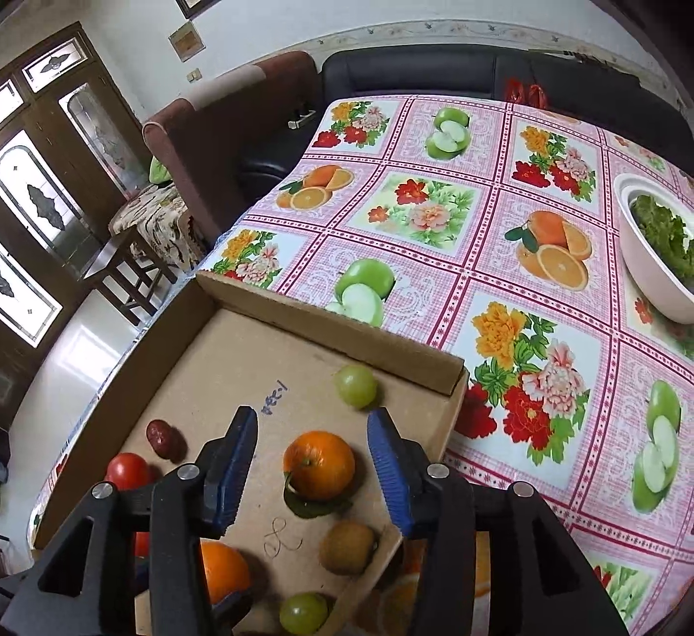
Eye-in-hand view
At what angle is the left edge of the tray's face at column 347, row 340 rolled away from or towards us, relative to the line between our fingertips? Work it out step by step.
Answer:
Normal (right, down, forward): [-0.48, 0.71, -0.51]
Line between the fingertips: [0.99, 0.01, 0.12]
Result: 32 degrees away from us
